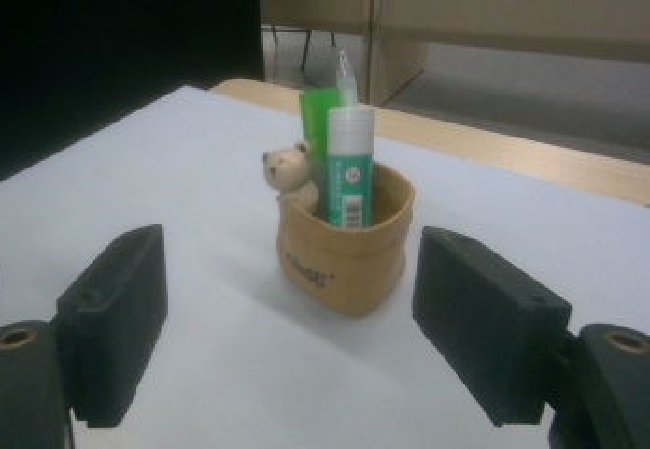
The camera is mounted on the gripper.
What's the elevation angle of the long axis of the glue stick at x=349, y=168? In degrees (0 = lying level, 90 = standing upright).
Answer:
61 deg
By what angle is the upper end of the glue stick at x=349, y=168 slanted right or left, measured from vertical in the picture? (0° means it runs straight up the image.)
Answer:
right by 2 deg
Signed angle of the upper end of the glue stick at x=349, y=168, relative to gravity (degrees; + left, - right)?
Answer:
0
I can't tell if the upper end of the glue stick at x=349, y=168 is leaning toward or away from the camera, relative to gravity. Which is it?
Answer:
away
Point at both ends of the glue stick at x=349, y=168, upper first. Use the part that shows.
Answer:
x=351, y=108 and x=347, y=227
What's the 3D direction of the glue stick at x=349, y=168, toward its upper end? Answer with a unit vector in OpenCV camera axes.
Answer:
(0.02, -0.97, -0.23)
